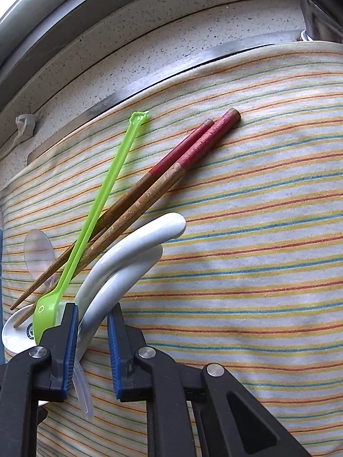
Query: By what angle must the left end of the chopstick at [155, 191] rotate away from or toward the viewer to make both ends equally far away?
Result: turn it toward the viewer by 4 deg
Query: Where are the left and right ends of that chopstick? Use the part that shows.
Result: [71, 273] and [237, 111]
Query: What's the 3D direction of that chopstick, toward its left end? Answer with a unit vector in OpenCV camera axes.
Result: x=-0.74, y=0.66, z=0.12
